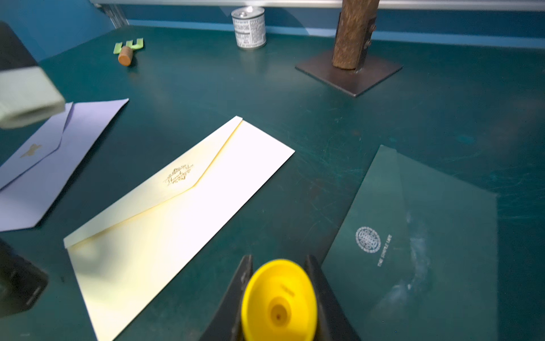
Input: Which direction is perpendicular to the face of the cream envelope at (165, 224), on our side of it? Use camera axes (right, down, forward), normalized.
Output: [-0.04, -0.63, -0.78]
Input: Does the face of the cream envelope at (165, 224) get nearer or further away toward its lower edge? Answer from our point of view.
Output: Nearer
